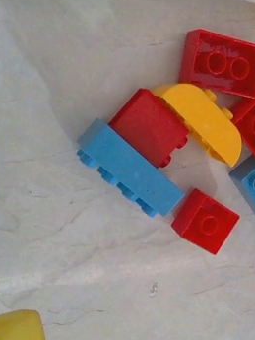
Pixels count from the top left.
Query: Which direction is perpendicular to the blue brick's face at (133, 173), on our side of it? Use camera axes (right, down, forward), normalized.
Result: (0.21, 0.23, -0.95)
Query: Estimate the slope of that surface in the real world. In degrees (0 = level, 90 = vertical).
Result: 1 degree.
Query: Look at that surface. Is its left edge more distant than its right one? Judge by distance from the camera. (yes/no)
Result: No.
